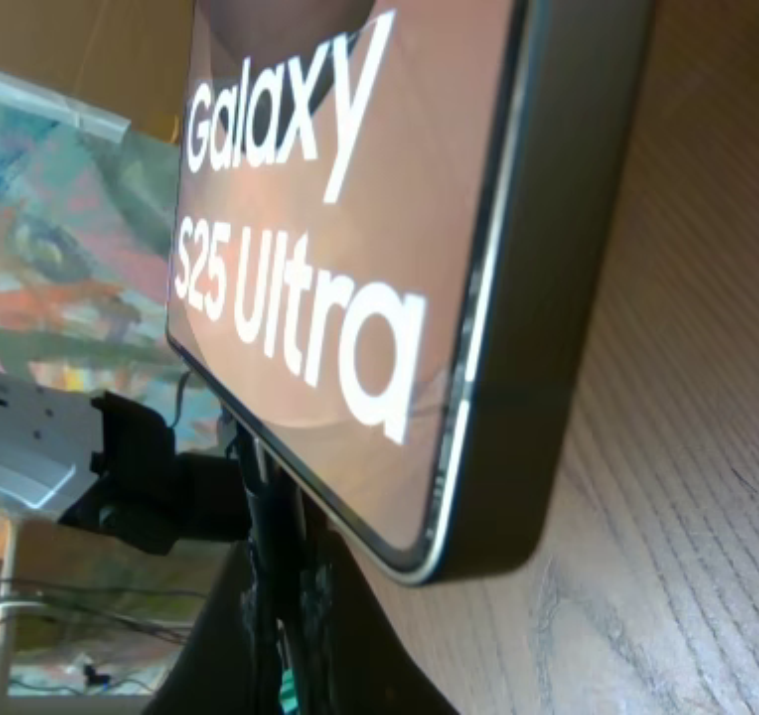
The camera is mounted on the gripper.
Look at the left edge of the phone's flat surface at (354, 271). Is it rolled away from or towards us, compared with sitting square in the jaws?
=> away
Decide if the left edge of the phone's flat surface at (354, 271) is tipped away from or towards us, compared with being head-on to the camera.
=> away
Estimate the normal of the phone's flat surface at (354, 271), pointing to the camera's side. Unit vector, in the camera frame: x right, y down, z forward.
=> x=-0.85, y=-0.05, z=-0.53
